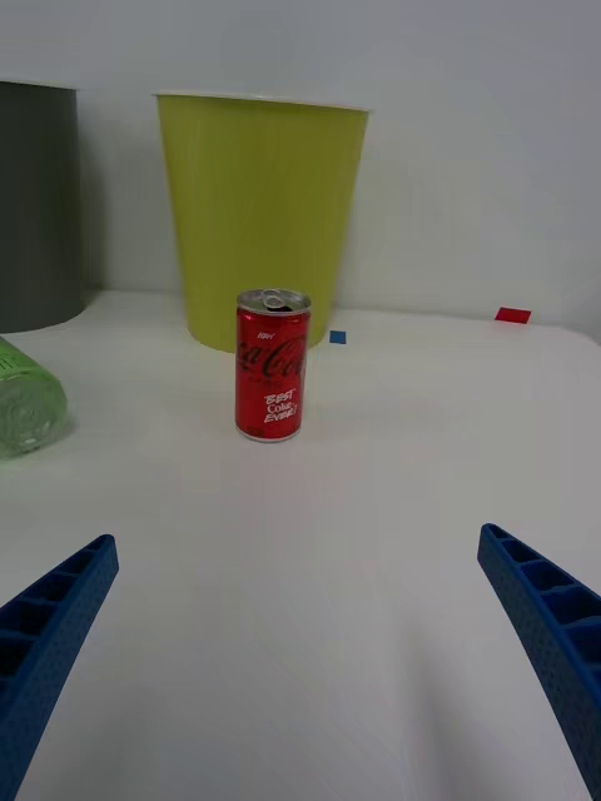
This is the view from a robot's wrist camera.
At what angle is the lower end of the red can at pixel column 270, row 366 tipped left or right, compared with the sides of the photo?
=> 3° left.
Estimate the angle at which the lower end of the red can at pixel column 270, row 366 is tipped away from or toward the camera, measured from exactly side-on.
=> 26° away.
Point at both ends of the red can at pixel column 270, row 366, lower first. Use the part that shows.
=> column 265, row 441 and column 274, row 289
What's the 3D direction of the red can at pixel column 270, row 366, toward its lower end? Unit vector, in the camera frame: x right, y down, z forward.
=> [-0.08, 0.87, 0.49]
